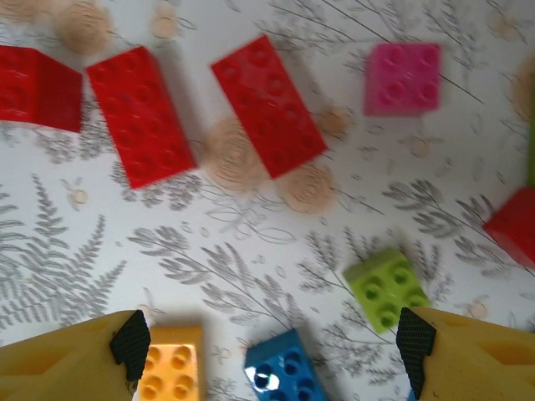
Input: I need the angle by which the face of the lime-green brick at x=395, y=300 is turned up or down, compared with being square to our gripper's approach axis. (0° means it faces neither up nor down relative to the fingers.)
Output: 22 degrees up.
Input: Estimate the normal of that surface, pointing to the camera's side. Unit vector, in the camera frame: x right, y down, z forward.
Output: (-0.08, 0.06, -1.00)
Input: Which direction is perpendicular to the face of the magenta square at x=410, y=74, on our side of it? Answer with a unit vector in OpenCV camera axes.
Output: (-0.08, 0.09, -0.99)
